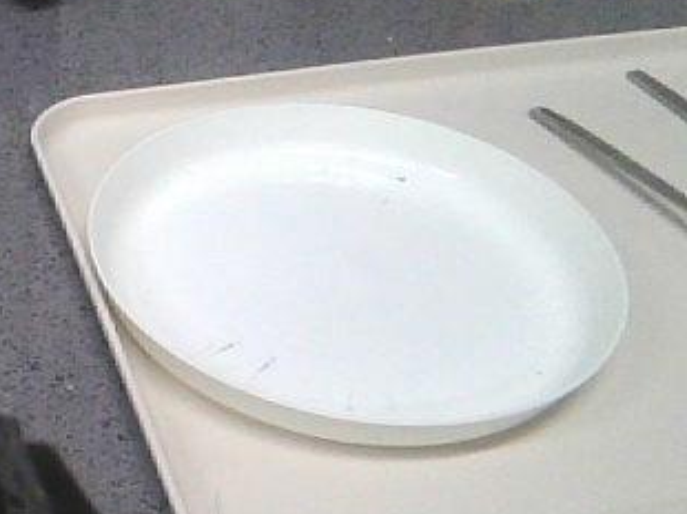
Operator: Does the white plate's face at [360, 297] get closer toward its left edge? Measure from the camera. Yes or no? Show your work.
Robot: Normal (right, down, forward): [0.16, -0.78, -0.61]
Result: yes
